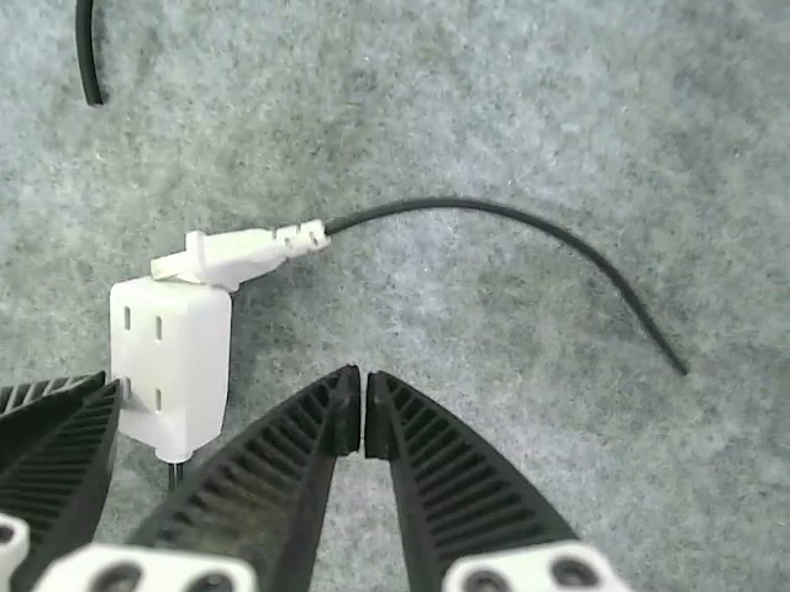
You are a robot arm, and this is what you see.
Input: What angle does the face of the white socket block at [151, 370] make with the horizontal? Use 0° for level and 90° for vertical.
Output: 18°
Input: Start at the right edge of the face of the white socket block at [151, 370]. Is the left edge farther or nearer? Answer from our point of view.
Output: farther
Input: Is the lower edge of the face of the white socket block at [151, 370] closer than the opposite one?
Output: no
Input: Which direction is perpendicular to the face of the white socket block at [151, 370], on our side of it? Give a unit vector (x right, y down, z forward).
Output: x=-0.34, y=0.17, z=-0.92
